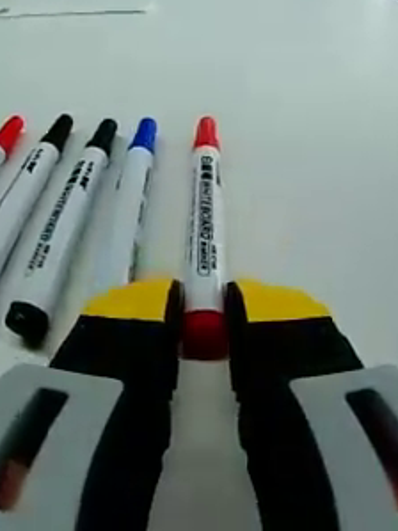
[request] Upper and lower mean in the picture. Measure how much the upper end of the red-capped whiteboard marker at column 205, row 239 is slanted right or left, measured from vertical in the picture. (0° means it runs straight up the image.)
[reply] Right by 1 deg.
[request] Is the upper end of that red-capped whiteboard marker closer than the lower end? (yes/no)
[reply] No.
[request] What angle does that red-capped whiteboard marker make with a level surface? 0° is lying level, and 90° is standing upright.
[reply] 3 deg.
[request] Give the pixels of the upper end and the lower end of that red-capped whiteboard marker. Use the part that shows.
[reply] column 208, row 118 and column 202, row 359
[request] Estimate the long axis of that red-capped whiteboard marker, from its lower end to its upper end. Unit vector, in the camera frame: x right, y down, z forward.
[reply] x=0.03, y=-0.77, z=0.64
